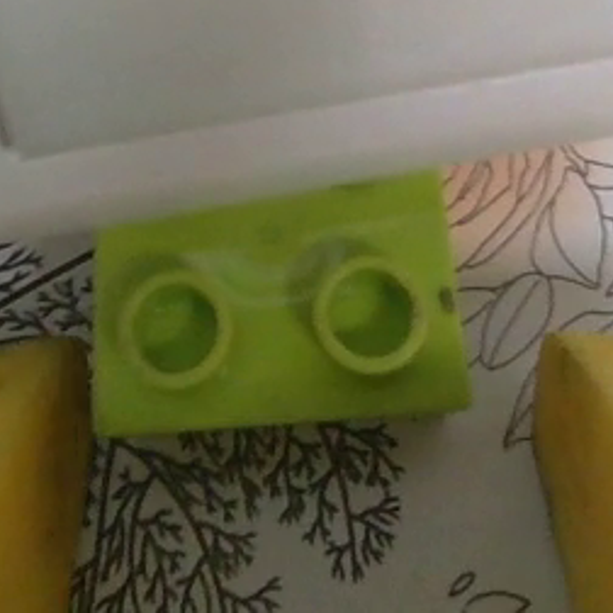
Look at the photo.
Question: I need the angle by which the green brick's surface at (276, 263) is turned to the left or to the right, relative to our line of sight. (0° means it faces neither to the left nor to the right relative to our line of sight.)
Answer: 2° left

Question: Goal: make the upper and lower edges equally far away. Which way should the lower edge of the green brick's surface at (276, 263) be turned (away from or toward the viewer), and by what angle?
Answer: turn it 6° away from the viewer

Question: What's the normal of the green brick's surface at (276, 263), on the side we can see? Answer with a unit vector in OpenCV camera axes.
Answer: x=-0.01, y=-0.06, z=-1.00

